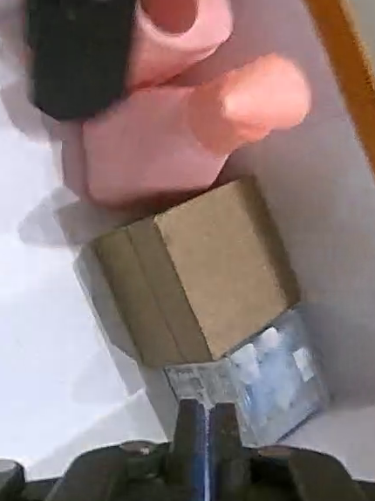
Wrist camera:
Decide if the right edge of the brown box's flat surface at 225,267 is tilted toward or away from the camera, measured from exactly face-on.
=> away
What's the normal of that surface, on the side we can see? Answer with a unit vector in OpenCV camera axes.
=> [0.50, -0.15, -0.85]
